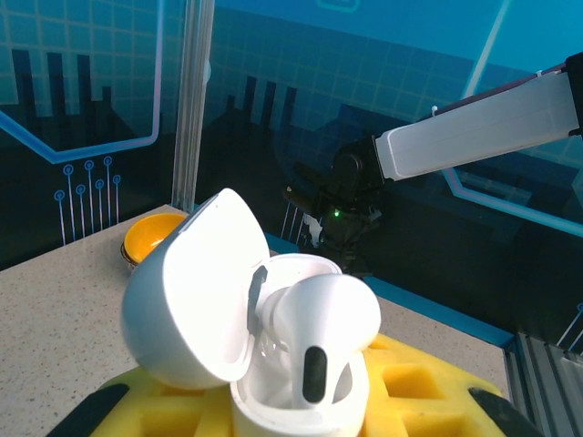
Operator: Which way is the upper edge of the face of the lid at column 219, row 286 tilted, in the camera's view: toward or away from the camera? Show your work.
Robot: Normal (right, down, forward): [0.85, -0.46, -0.27]
Result: Away from the camera
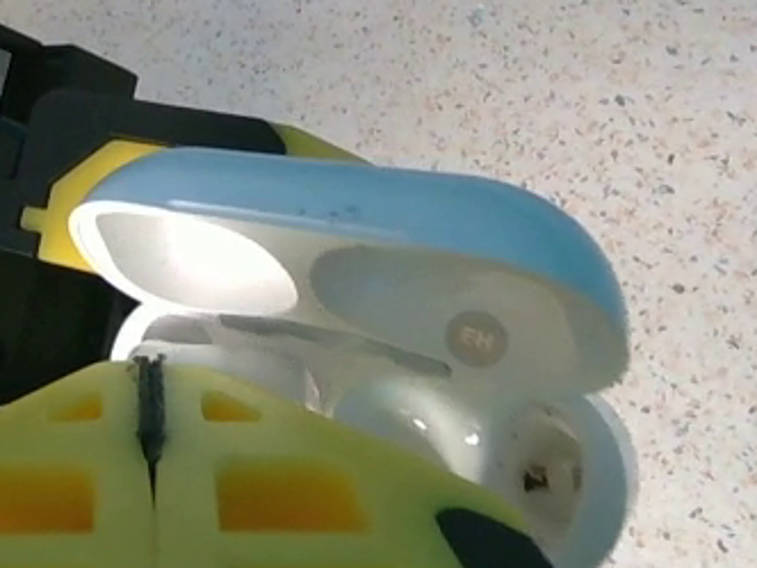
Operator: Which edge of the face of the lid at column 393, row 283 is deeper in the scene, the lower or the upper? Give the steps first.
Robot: Normal (right, down, forward): [-0.33, 0.78, -0.52]
Result: The lower edge
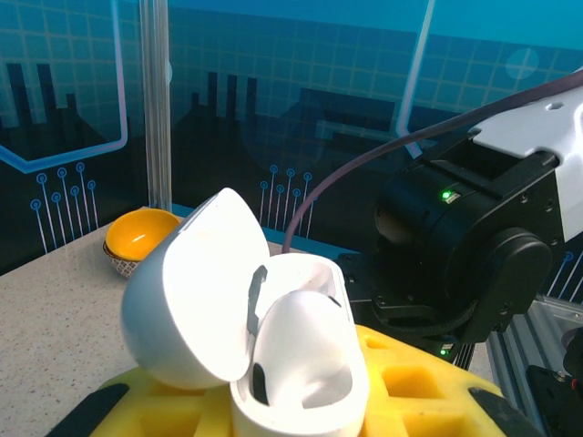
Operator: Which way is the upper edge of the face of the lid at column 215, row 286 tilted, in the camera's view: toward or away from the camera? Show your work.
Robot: Normal (right, down, forward): [0.82, -0.42, -0.37]
Result: Away from the camera
